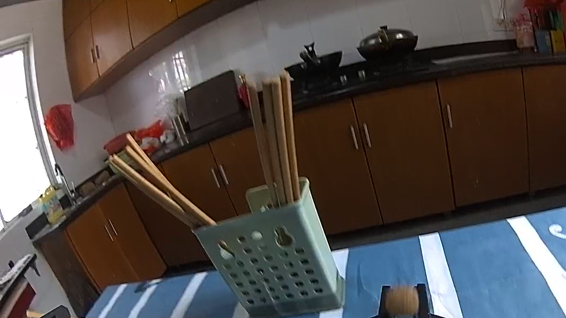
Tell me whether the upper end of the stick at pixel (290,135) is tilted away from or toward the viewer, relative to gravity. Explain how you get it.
Ends: upper (286,71); lower (297,200)
Axis, lower to upper (right, down, forward): [-0.12, -0.77, -0.63]
Up: [-0.32, -0.92, -0.23]
Result: Toward
